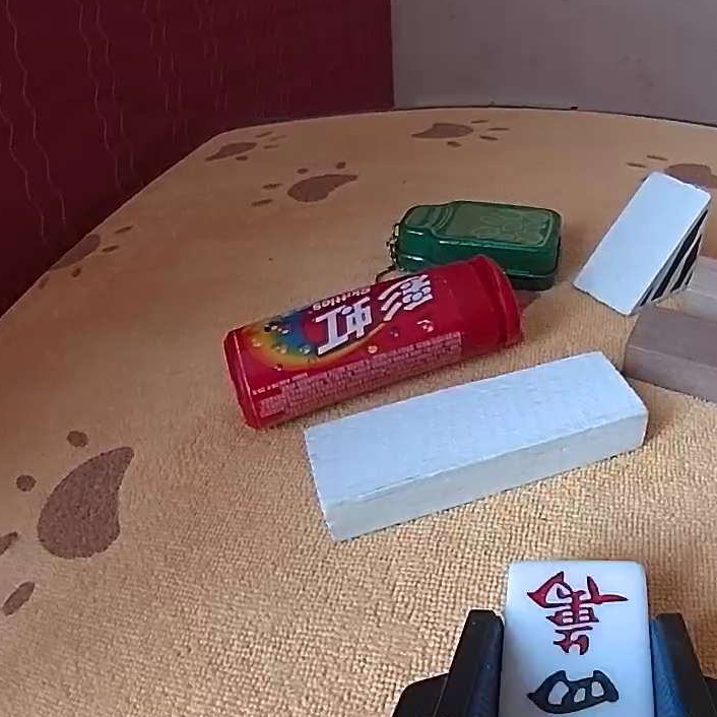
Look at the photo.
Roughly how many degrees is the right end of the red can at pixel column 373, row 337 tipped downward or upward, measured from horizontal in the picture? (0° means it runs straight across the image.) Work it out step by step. Ends: right column 517, row 289; left column 232, row 393
Result: Up by 20 degrees
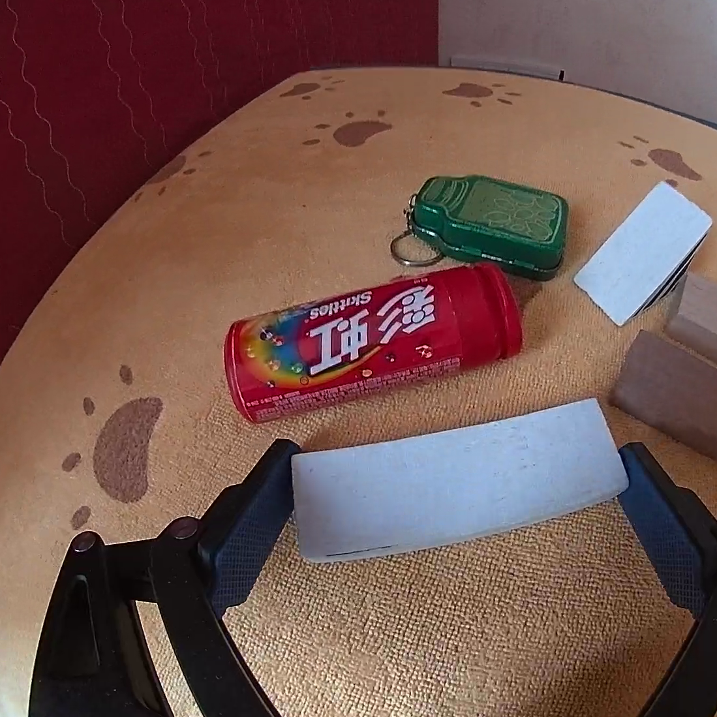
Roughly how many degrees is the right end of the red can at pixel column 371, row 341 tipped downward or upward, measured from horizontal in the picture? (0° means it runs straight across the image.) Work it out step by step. Ends: right column 516, row 303; left column 227, row 380
Result: Up by 15 degrees
